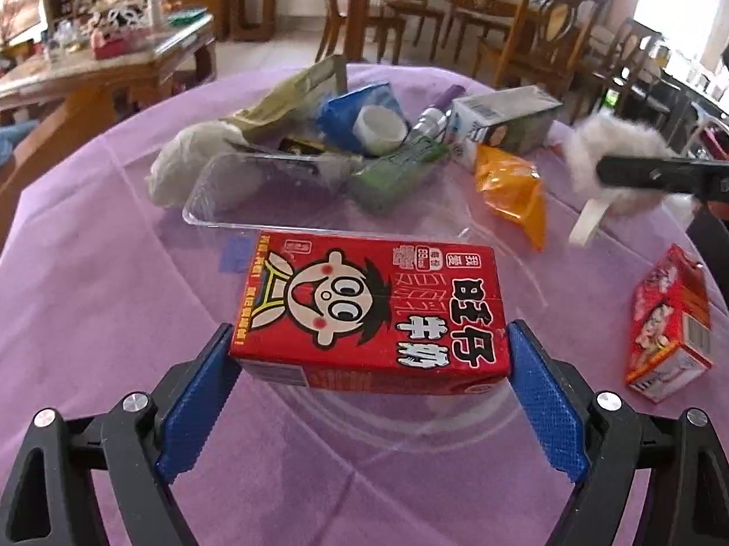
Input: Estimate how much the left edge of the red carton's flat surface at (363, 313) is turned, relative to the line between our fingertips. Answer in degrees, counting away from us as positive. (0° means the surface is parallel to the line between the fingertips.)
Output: -2
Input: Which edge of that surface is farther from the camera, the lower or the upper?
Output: upper
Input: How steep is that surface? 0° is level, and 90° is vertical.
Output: 6 degrees
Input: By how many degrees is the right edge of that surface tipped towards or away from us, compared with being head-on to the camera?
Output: 2 degrees away
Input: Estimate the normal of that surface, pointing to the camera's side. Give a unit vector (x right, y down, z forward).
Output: [0.04, -0.55, -0.84]
